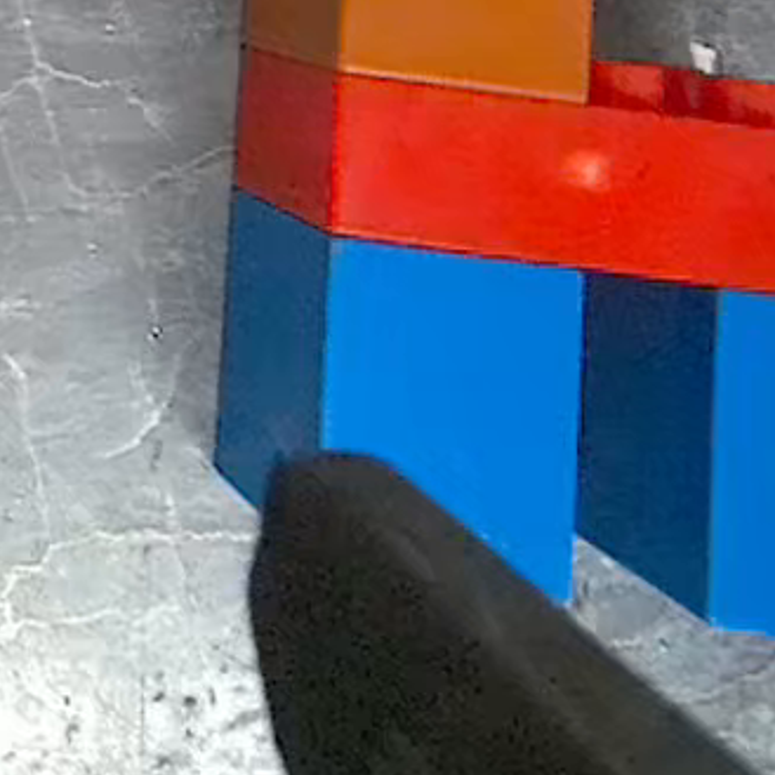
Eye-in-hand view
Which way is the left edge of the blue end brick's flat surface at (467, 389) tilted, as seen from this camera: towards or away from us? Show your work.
Normal (right, down, forward): (0.40, 0.24, -0.89)
Result: towards

